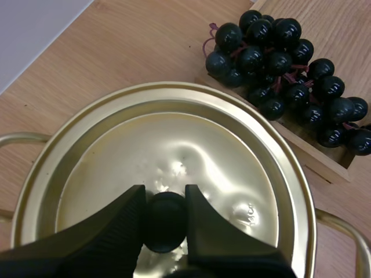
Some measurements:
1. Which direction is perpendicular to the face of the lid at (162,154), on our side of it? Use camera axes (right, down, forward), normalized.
[0.02, -0.19, -0.98]
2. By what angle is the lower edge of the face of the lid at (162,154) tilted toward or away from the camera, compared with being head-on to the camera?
7° toward the camera
